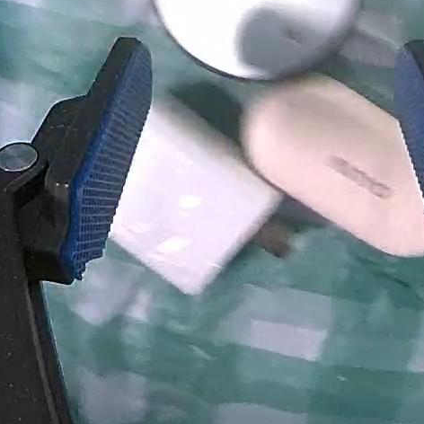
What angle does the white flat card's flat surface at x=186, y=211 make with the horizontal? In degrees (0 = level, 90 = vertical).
2 deg
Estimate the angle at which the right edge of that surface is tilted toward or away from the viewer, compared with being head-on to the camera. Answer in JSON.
{"direction": "toward", "degrees": 16}
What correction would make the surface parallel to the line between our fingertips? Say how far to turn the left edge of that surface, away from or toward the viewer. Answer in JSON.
{"turn": "toward", "degrees": 6}
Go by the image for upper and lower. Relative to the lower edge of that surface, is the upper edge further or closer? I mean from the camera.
closer
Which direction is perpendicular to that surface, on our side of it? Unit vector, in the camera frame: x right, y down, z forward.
x=-0.21, y=0.36, z=-0.91
